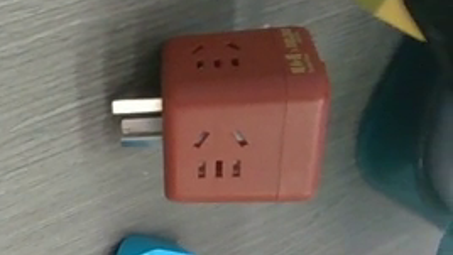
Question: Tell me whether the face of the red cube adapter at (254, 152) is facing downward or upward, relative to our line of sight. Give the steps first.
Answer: Normal (right, down, forward): (0.08, 0.50, -0.86)
Result: downward

